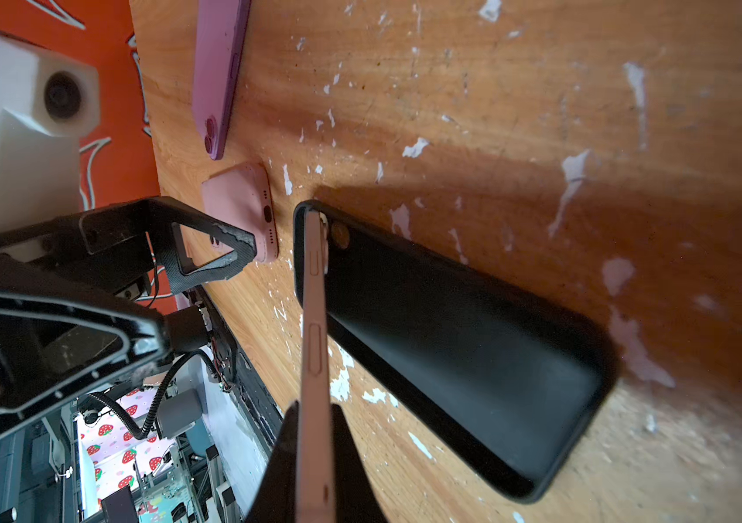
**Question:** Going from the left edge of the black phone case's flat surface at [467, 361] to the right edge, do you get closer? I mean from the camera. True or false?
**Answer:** True

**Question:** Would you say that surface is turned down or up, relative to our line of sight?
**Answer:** Down

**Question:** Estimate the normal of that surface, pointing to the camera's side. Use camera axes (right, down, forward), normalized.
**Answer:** [-0.67, 0.24, -0.71]

